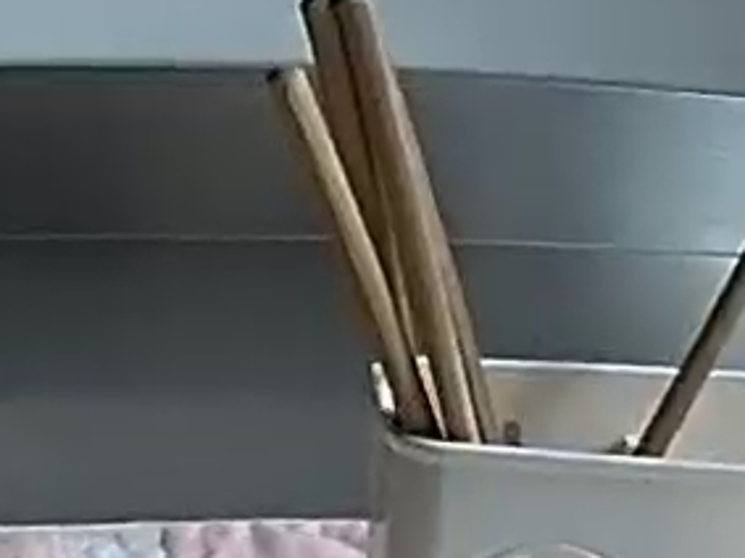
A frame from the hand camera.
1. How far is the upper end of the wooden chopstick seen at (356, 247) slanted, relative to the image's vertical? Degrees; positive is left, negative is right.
20
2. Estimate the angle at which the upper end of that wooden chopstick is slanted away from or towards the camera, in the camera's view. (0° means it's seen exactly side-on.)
29° towards the camera
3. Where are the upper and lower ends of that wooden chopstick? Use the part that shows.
(287, 66) and (423, 430)
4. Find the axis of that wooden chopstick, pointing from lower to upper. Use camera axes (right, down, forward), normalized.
[-0.30, -0.82, -0.49]
